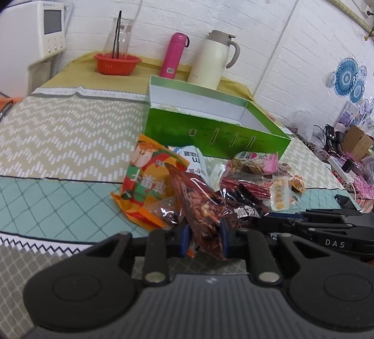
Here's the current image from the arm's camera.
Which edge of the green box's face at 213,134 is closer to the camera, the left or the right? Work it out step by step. Normal (right, down, forward): x=0.18, y=0.65, z=-0.73
Result: Left
